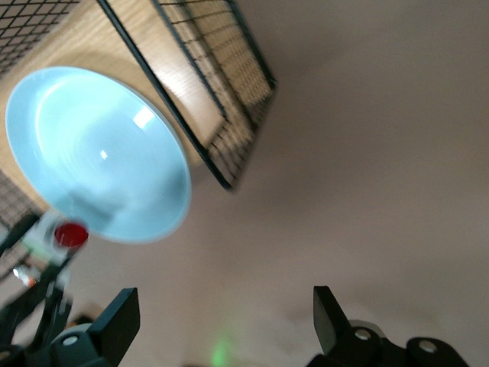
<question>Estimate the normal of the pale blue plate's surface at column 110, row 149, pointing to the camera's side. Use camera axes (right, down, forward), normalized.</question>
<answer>[-0.20, 0.53, -0.82]</answer>
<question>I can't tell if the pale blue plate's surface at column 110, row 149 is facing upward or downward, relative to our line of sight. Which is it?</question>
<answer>Down.</answer>
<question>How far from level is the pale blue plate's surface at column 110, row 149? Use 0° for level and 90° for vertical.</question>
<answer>1 degree.</answer>
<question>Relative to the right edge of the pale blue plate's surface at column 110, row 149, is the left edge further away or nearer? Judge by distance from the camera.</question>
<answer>Further away.</answer>
